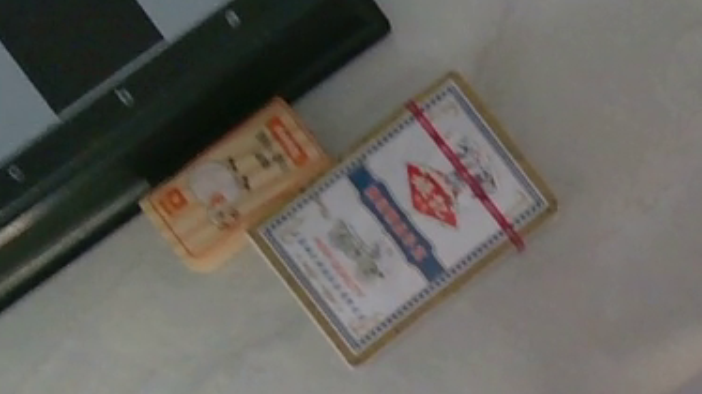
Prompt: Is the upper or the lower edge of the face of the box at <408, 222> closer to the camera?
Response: The lower edge

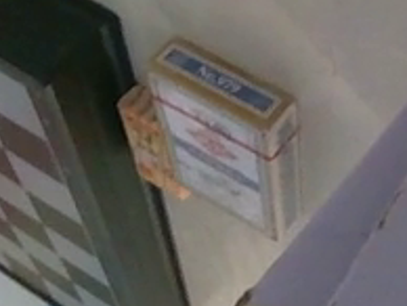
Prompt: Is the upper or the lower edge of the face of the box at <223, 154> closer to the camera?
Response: The upper edge

